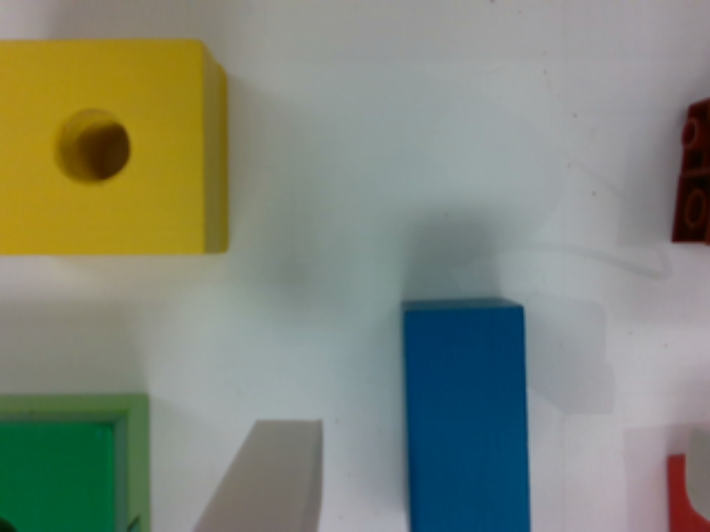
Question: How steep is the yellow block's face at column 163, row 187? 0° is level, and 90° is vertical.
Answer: 1°.

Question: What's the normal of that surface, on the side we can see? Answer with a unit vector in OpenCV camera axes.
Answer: x=0.03, y=0.05, z=-1.00

